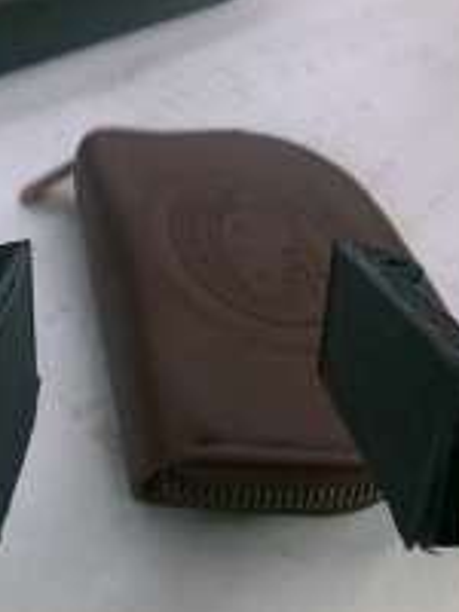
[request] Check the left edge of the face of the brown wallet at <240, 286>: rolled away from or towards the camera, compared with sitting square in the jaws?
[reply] Towards
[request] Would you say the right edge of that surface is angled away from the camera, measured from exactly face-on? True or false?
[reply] True
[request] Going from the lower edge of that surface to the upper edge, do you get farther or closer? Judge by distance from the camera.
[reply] Farther
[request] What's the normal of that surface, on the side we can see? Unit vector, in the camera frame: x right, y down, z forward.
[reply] [0.35, -0.61, -0.71]
